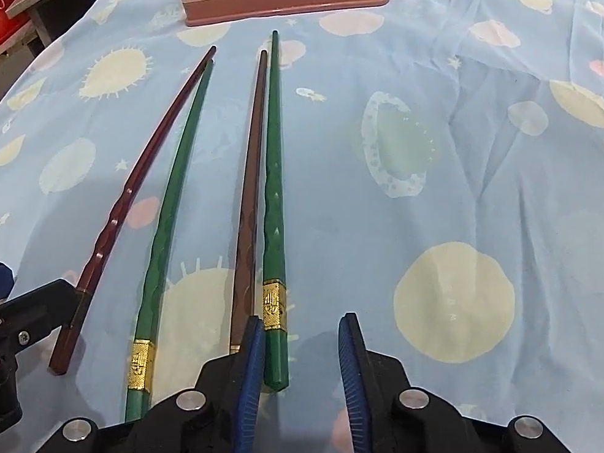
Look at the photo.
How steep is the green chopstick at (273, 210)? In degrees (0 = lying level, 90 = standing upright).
1 degree

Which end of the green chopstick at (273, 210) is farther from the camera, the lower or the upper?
upper

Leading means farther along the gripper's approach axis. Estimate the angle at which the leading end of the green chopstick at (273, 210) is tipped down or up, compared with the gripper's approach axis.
up by 40 degrees

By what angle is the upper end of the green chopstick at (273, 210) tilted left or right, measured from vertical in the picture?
0 degrees

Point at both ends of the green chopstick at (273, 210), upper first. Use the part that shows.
(275, 30) and (277, 390)

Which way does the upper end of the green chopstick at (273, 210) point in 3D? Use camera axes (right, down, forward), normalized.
x=-0.05, y=-0.81, z=0.59

